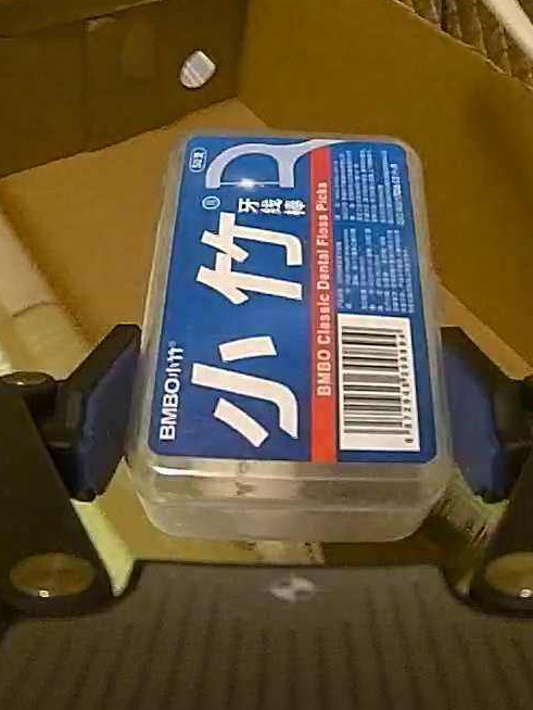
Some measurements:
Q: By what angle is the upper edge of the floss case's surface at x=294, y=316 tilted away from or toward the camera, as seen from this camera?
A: Away from the camera by 33 degrees.
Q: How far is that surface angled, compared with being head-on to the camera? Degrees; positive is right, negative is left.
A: 3
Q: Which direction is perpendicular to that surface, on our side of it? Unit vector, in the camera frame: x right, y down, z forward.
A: (0.02, -0.50, -0.86)
